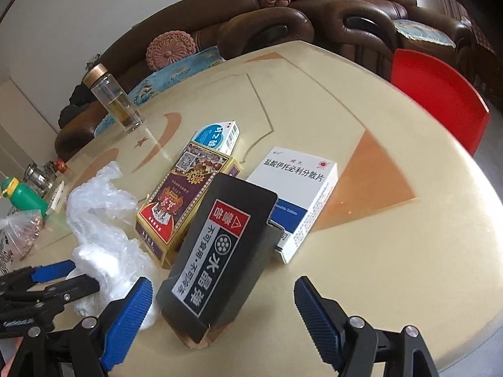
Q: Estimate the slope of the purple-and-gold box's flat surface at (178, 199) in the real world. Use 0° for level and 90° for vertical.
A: 14°
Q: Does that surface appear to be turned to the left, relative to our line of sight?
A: yep
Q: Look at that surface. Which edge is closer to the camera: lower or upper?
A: lower
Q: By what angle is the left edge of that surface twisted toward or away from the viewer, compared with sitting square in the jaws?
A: away by 28°
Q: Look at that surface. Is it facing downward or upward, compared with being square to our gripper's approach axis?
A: up
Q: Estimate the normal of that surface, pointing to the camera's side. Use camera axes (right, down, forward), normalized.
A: x=-0.36, y=-0.43, z=-0.83
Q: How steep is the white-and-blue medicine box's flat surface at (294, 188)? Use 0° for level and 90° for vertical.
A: 0°
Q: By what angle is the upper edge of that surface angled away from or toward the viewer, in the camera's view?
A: away by 41°
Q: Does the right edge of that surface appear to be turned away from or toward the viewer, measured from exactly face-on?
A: toward
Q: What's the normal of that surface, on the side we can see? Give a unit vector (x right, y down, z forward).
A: x=-0.31, y=-0.64, z=-0.70
